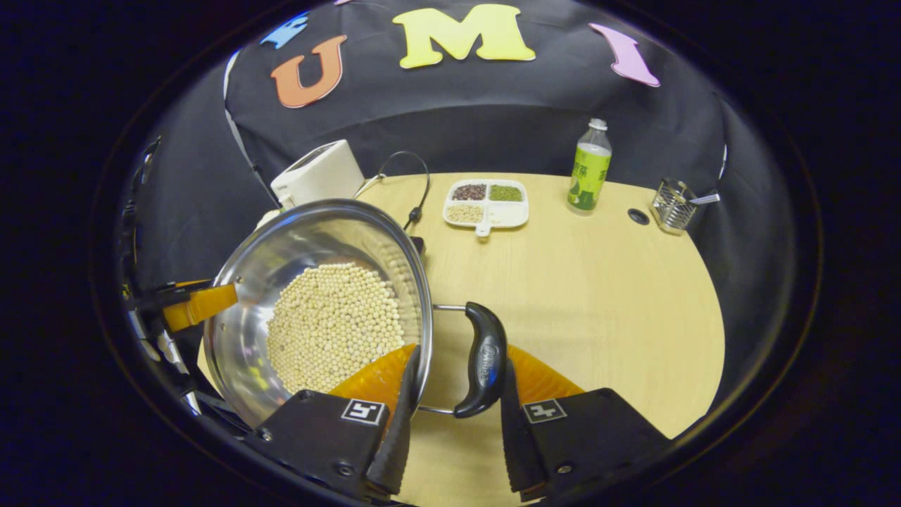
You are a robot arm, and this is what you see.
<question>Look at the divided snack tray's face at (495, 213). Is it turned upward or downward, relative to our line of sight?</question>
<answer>up</answer>
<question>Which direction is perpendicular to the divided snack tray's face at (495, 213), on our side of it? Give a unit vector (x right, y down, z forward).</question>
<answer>x=-0.13, y=-0.62, z=-0.77</answer>
